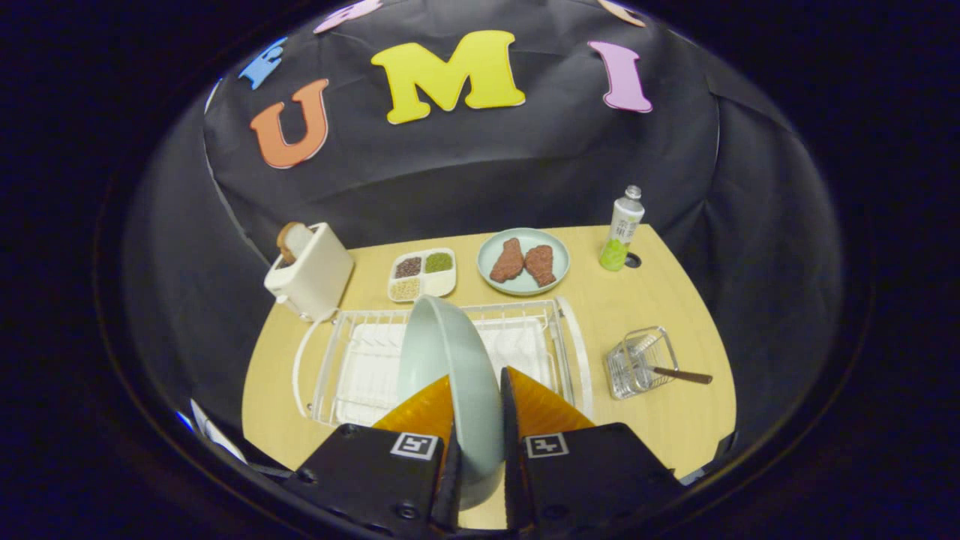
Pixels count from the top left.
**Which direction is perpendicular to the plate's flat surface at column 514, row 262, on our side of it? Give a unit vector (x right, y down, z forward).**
[-0.15, -0.71, -0.69]

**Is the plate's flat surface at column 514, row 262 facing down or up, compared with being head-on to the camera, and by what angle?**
47° up

